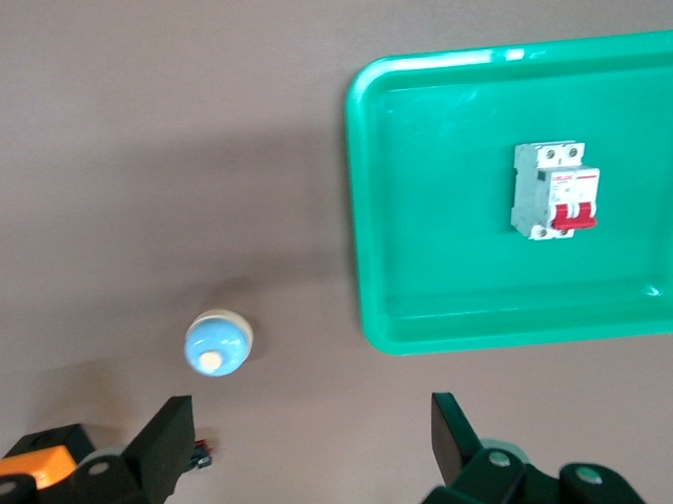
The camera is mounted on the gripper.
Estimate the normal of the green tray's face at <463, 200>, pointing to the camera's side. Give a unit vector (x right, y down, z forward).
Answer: x=0.01, y=0.35, z=-0.94
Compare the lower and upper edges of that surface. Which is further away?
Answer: lower
